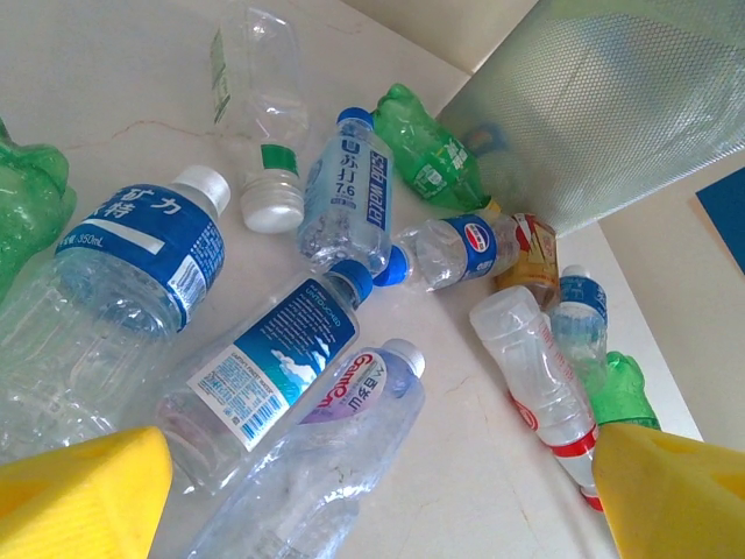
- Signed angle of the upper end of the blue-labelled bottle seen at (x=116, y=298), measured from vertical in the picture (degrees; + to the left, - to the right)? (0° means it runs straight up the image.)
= -35
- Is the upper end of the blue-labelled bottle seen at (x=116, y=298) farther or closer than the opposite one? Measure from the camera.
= farther
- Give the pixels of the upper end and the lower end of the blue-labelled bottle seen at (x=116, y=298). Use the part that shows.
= (x=208, y=166) and (x=3, y=460)
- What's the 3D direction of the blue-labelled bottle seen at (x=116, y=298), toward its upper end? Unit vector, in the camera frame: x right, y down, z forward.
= [0.25, -0.79, 0.56]
